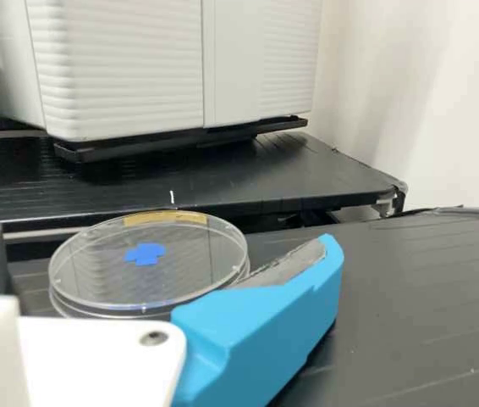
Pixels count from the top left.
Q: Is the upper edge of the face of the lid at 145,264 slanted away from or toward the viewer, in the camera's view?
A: Away.
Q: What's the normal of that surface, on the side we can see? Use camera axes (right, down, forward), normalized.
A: [0.02, -0.91, -0.42]
